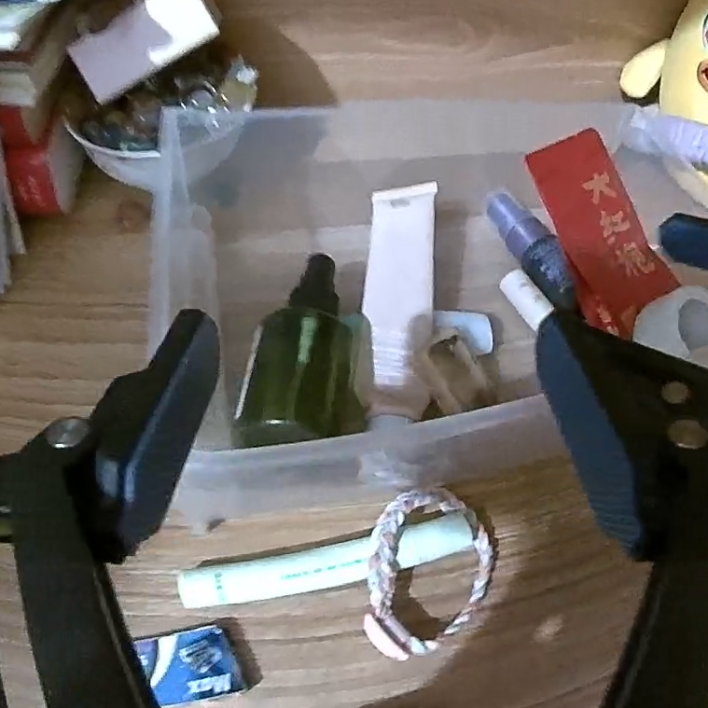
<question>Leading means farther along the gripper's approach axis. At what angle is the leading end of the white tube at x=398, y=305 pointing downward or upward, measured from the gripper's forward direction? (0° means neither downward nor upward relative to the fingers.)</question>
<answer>32° upward</answer>
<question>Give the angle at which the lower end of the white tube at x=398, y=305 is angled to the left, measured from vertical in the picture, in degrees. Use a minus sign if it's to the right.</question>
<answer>2</answer>
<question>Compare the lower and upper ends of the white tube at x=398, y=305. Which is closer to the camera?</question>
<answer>the lower end</answer>
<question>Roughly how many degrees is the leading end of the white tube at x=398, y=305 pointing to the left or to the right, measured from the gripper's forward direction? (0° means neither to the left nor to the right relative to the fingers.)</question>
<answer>4° to the right</answer>
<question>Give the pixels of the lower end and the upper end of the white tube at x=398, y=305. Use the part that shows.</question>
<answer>x=392, y=428 and x=403, y=180</answer>
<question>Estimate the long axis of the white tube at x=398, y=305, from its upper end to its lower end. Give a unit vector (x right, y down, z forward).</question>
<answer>[-0.08, 0.91, -0.41]</answer>
